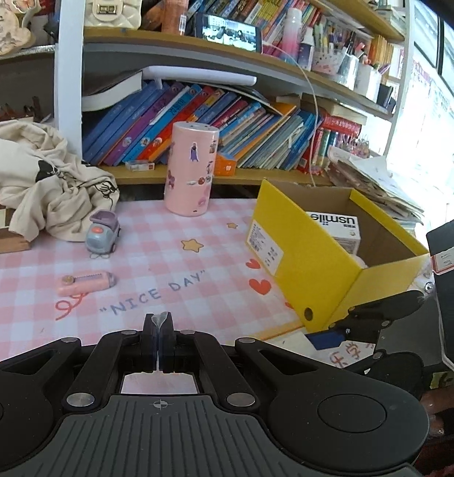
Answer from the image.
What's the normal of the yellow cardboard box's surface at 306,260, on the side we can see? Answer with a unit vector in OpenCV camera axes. (-0.89, 0.05, -0.46)
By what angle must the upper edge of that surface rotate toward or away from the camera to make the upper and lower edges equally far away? Turn it away from the camera by 6°.
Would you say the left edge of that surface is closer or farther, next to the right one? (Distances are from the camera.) Farther.
